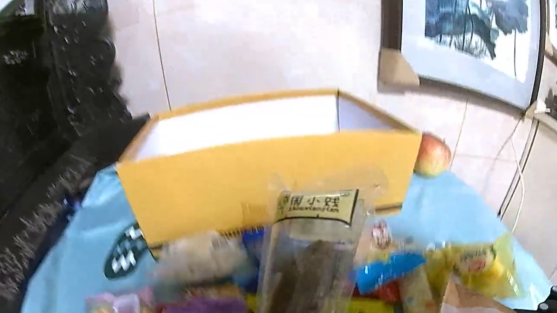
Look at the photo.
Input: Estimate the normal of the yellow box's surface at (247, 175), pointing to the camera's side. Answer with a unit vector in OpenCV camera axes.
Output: (0.21, 0.40, -0.89)
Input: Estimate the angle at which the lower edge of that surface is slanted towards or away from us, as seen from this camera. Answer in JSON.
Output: {"direction": "away", "degrees": 28}
